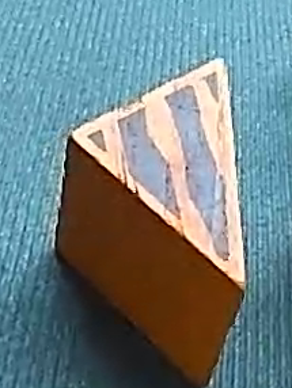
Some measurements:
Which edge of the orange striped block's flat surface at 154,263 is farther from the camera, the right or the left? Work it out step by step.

Normal (right, down, forward): x=-0.71, y=0.39, z=-0.58
Result: left

